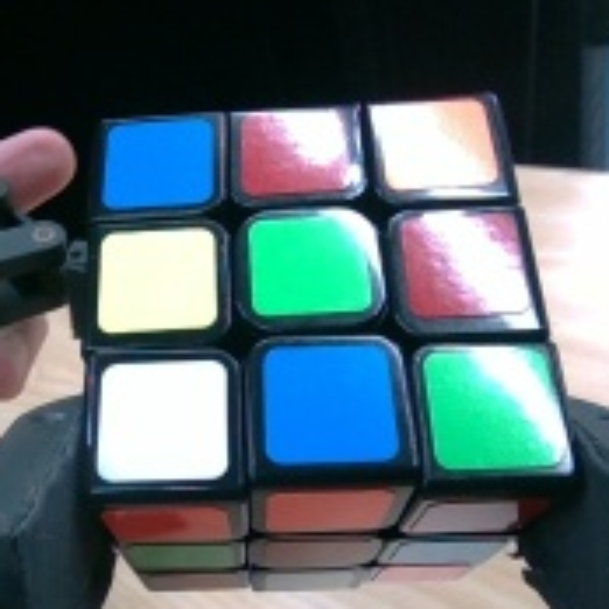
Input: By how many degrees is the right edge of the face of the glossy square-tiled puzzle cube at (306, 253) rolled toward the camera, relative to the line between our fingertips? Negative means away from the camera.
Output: 1
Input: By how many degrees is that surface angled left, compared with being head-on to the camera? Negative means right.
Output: -4
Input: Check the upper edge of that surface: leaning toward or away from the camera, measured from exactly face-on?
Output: Away.
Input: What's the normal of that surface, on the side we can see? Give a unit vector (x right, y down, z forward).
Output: x=0.05, y=-0.49, z=-0.87
